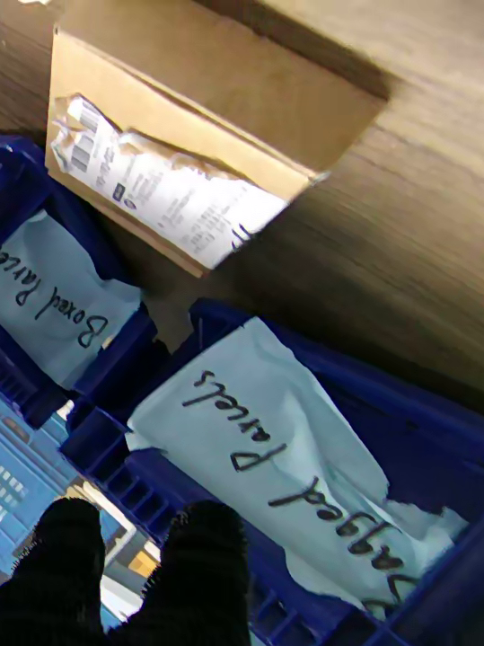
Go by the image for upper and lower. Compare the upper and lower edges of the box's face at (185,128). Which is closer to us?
upper

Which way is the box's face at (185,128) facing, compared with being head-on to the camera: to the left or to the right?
left

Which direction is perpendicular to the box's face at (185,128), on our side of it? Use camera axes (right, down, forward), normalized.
[-0.55, 0.73, -0.40]

